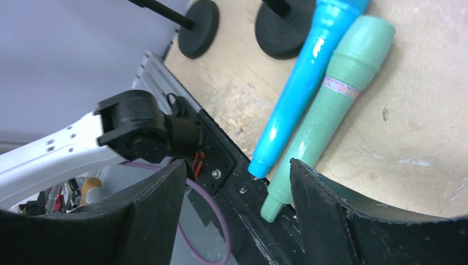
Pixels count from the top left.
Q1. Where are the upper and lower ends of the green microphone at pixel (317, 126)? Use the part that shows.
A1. (382, 19) and (261, 217)

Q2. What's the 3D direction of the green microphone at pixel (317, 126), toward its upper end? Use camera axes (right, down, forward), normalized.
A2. [0.41, -0.85, -0.33]

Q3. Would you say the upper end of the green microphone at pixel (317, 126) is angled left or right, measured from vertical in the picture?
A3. Right

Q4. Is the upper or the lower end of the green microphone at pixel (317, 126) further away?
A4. Lower

